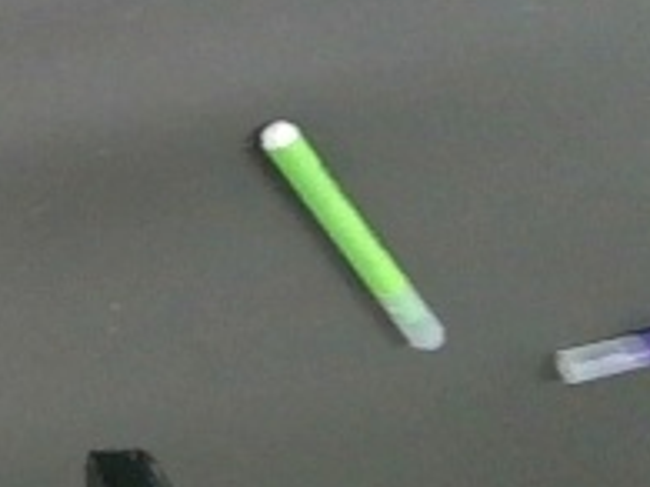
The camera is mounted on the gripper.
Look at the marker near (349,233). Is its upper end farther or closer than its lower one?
Closer.
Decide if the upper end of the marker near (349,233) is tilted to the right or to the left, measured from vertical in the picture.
Left.
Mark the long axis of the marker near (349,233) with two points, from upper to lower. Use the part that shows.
(270,126) and (434,348)
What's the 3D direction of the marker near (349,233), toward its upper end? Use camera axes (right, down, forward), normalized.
[-0.47, -0.68, -0.55]
